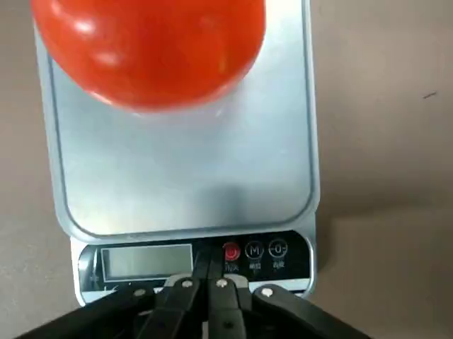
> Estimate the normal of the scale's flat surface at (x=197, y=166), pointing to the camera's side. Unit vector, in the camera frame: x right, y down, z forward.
(0.04, 0.04, -1.00)
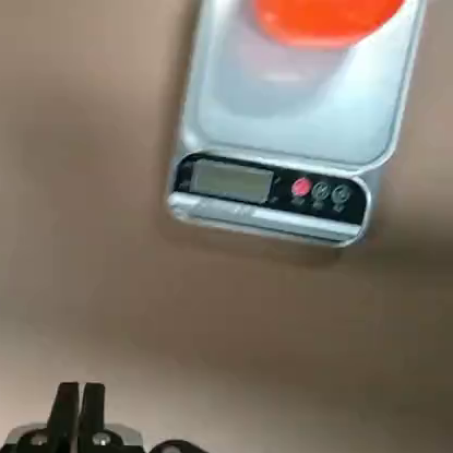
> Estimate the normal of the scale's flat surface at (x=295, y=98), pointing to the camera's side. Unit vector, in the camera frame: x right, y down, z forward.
(0.22, -0.01, -0.98)
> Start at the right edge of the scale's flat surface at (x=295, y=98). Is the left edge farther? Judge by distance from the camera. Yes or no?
no
